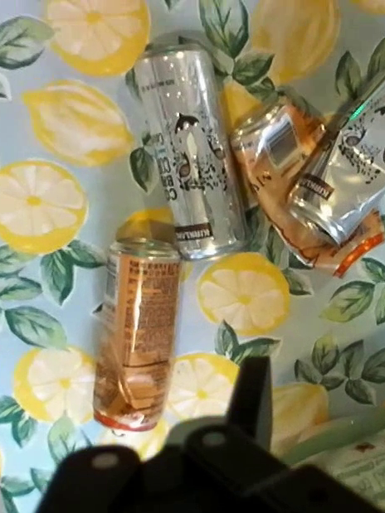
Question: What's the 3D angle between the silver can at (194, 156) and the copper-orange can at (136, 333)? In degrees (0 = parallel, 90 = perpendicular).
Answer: 23°

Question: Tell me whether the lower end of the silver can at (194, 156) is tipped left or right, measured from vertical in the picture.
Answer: right

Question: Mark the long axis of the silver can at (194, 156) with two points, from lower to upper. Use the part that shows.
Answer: (220, 255) and (166, 47)

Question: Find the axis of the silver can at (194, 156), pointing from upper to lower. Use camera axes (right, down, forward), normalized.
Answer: (0.25, 0.96, 0.14)

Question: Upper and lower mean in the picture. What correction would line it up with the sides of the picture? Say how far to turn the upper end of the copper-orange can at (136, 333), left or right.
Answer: turn it left by 6°

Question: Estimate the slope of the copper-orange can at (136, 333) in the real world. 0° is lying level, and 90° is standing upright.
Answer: 6°

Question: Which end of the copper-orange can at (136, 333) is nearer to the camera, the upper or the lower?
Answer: upper

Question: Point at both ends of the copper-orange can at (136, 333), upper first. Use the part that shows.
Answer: (146, 238) and (126, 431)

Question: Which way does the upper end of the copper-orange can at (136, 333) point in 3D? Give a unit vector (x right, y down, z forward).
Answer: (0.13, -0.96, -0.26)

